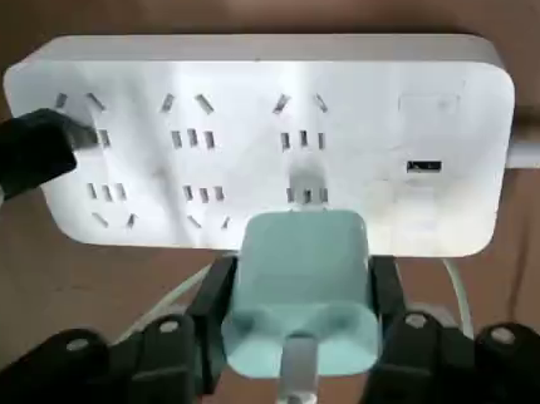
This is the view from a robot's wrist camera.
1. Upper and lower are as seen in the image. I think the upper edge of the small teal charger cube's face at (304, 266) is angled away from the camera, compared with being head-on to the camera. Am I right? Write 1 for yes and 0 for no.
1
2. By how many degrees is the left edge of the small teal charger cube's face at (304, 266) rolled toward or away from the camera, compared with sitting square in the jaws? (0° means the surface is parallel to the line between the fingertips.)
1 deg away from the camera
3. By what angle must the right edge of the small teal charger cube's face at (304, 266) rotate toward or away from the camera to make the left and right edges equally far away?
turn it 4 deg away from the camera
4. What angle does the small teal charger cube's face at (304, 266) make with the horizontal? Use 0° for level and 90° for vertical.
87 deg
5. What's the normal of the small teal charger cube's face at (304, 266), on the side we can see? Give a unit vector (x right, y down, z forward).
x=-0.08, y=-0.81, z=-0.58
